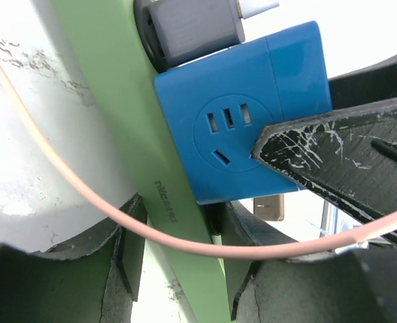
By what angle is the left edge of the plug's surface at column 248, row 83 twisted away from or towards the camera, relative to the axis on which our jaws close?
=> away from the camera by 15 deg
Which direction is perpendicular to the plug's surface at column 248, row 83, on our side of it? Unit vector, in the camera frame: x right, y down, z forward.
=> [-0.21, 0.39, -0.89]
